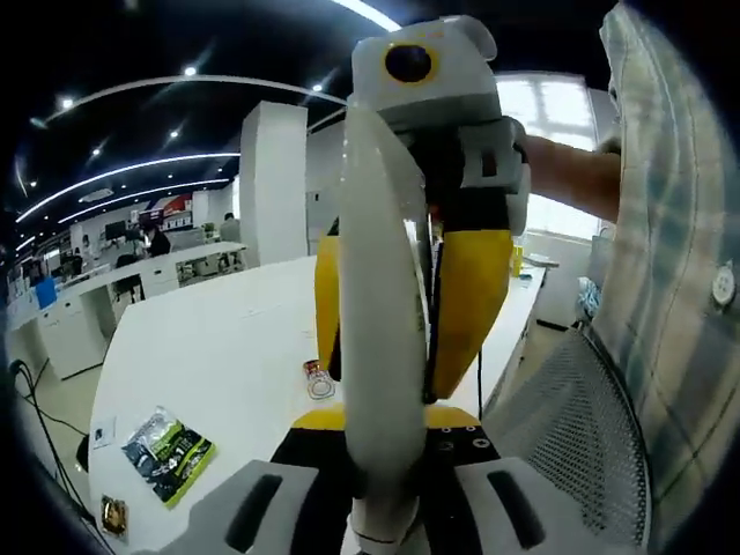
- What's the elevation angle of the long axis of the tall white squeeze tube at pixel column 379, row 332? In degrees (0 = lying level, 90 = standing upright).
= 72°
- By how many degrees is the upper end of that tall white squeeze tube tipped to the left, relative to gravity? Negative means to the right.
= 3
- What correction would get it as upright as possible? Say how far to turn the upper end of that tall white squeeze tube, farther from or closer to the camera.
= Turn it 18° closer to the camera
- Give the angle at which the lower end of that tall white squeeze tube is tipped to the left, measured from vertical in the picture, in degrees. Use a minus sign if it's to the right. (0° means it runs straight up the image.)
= -3
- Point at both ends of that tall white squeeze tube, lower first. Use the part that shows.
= column 394, row 553 and column 367, row 105
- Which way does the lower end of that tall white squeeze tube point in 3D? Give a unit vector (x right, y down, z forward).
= [0.06, 1.00, -0.05]
